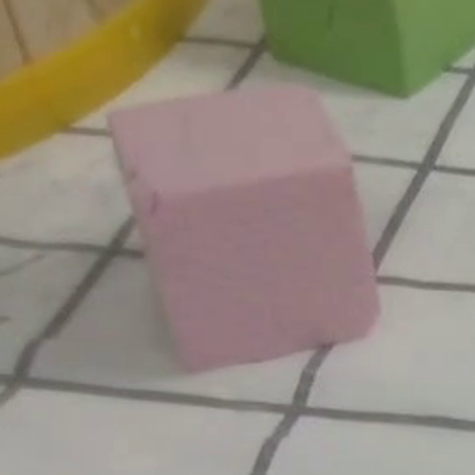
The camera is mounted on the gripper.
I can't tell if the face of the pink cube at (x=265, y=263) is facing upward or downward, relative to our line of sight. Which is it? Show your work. Normal (right, down, forward): [0.17, 0.50, -0.85]
Result: downward
